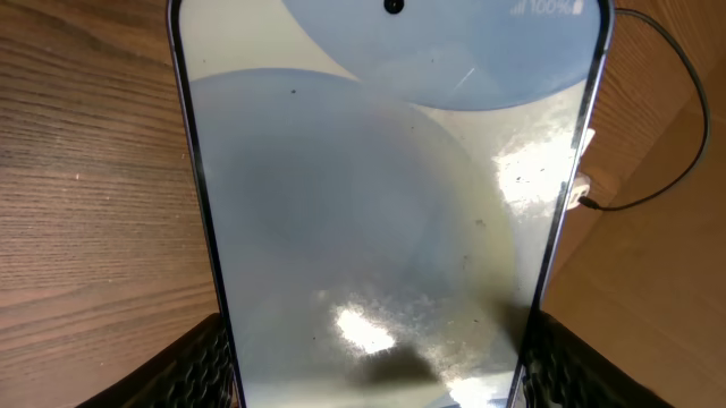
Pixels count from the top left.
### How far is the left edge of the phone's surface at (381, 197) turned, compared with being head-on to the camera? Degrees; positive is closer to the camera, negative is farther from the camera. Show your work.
Normal (right, down, forward): [0.00, 0.37, -0.93]
Result: 3

